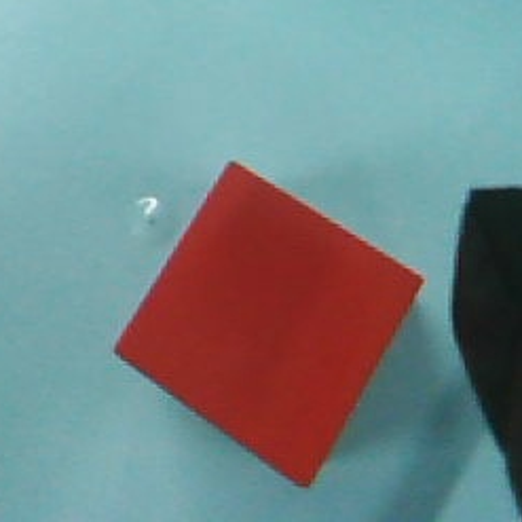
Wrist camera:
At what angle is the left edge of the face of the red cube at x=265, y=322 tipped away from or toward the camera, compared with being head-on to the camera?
Away from the camera by 2°.
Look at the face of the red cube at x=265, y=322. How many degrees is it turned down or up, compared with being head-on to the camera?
Up by 4°.
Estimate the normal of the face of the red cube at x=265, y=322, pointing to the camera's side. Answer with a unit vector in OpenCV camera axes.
x=-0.04, y=-0.12, z=-0.99
